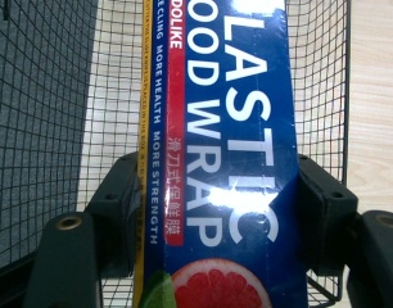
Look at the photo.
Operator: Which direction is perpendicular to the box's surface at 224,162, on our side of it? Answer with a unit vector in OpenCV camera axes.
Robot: [0.20, -0.24, -0.95]
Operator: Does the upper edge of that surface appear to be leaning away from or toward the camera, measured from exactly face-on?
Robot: away
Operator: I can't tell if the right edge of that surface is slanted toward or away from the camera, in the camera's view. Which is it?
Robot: away
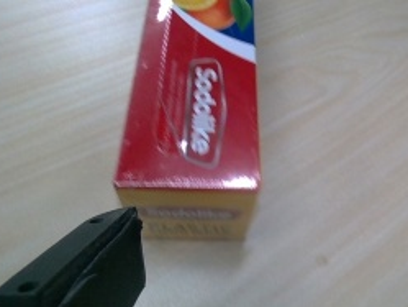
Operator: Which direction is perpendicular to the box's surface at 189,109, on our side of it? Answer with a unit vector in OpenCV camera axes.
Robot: [-0.02, -0.52, -0.86]
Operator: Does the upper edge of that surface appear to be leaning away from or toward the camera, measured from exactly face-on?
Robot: away
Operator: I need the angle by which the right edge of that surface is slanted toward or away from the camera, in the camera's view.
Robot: 3° toward
